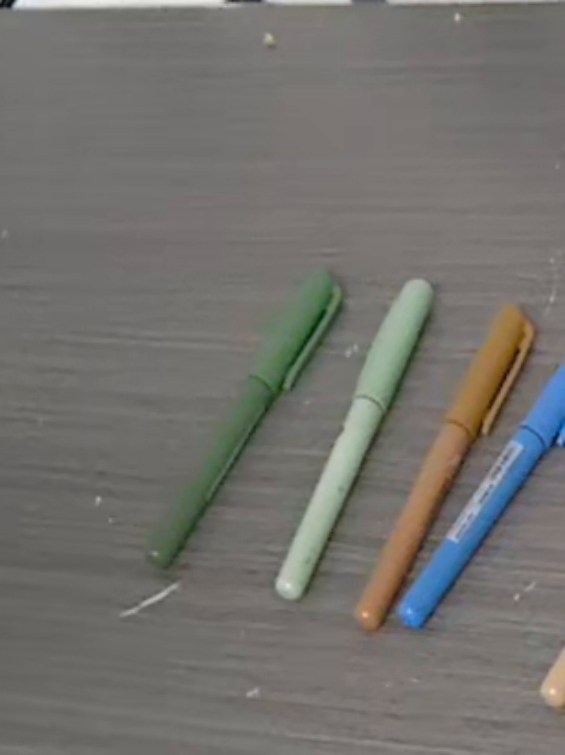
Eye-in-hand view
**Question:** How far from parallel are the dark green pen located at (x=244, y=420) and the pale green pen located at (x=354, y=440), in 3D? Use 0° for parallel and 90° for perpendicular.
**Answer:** 7 degrees

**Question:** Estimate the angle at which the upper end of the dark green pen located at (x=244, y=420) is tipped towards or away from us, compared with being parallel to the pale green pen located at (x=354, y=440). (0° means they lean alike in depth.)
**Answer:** 5 degrees towards us

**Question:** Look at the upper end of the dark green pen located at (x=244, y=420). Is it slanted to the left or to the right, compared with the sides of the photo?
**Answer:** to the right

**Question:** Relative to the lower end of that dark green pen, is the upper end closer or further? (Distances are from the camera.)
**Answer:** further

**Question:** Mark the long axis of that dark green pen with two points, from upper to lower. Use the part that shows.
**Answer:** (x=333, y=275) and (x=155, y=565)

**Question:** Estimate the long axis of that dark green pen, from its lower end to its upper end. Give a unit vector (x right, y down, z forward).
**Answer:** [0.49, -0.75, 0.44]

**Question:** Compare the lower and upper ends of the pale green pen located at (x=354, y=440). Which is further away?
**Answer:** the upper end

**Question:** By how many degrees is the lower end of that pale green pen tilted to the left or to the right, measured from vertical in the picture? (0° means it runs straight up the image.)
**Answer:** 23 degrees to the left

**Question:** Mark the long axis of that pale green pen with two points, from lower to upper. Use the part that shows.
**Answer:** (x=285, y=599) and (x=423, y=278)

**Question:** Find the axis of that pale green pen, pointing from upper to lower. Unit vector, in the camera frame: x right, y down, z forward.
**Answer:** [-0.39, 0.76, -0.52]

